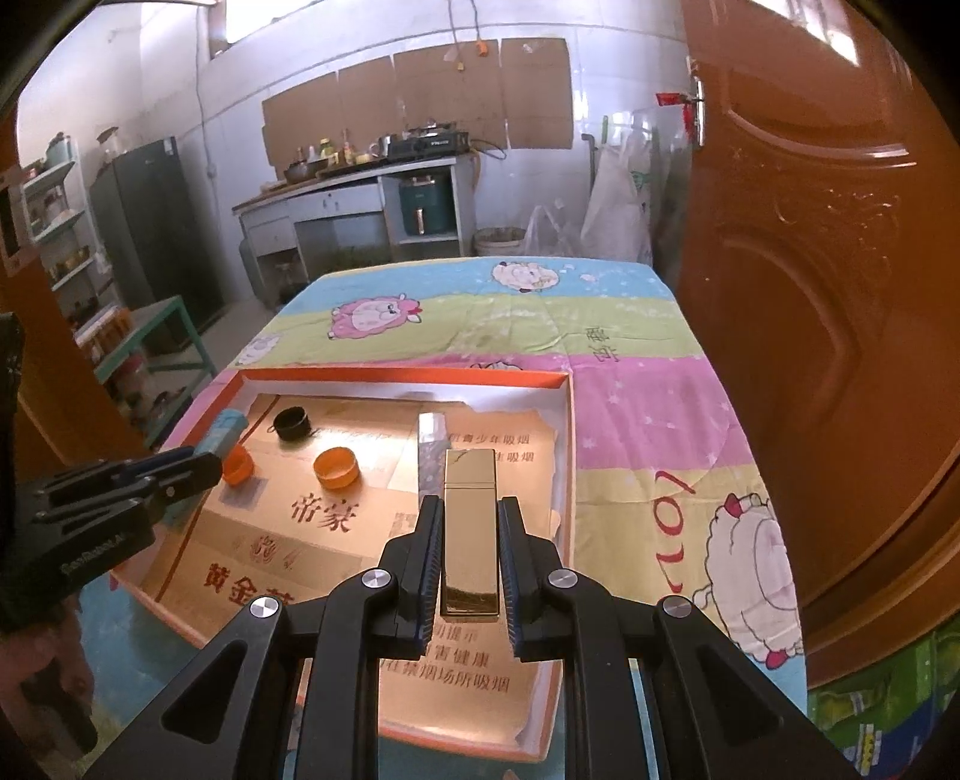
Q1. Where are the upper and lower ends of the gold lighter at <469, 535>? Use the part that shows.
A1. <469, 449> and <470, 622>

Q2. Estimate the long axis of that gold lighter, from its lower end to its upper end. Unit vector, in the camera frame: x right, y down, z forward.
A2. (-0.02, -0.77, 0.64)

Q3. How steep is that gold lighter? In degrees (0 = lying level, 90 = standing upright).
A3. 11°

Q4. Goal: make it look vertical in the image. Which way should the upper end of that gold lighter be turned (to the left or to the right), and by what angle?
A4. 0°

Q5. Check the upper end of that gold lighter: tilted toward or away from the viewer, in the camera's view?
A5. away from the viewer

